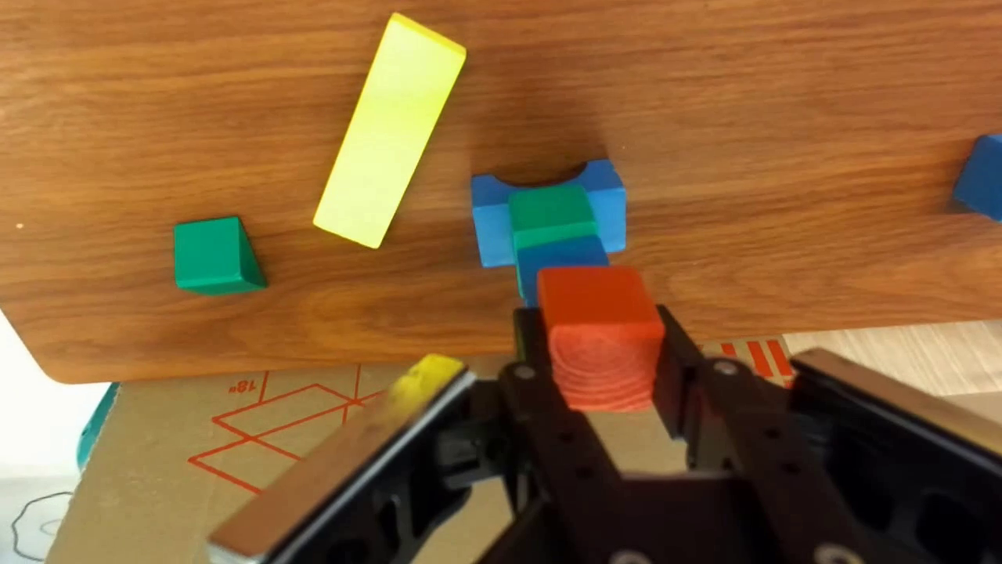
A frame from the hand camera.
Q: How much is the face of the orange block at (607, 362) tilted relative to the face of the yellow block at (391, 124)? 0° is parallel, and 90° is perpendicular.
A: 11 degrees
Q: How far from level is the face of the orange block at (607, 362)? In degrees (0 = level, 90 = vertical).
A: 11 degrees
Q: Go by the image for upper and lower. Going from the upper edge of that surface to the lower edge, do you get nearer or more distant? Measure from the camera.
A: more distant
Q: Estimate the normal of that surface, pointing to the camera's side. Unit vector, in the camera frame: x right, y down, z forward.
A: [-0.02, 0.40, -0.92]
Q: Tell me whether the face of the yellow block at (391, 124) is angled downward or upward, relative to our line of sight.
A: downward
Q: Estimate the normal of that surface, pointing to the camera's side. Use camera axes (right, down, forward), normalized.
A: [0.05, 0.56, -0.83]
